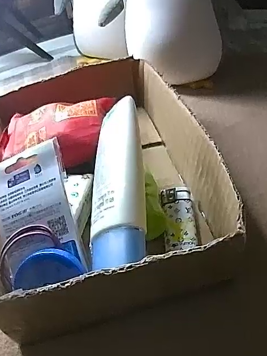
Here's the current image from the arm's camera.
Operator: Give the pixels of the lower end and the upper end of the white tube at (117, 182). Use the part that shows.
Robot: (115, 269) and (120, 96)
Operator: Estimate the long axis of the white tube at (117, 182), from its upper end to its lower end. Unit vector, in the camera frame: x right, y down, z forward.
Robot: [0.00, 0.83, -0.55]
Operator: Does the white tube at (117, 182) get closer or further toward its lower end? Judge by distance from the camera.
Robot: Closer.
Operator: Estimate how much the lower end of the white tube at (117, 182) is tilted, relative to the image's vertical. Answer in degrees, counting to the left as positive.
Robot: 2
